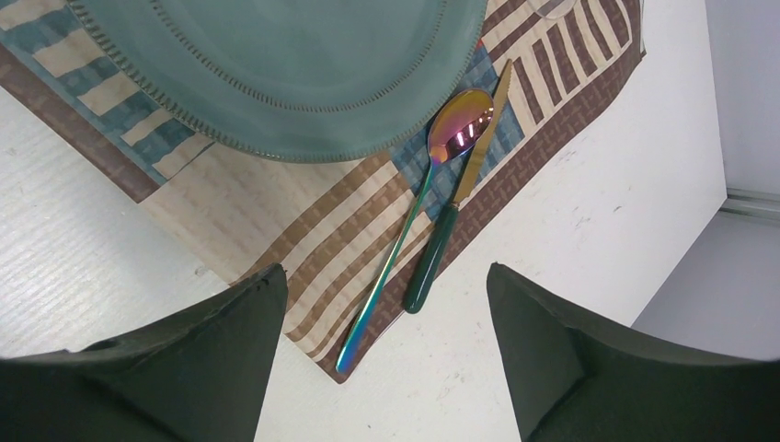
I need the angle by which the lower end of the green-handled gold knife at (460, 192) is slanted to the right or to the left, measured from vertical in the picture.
24° left
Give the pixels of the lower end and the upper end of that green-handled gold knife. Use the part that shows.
(407, 311) and (518, 63)
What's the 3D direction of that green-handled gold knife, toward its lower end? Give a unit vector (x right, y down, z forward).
x=-0.42, y=0.91, z=-0.07
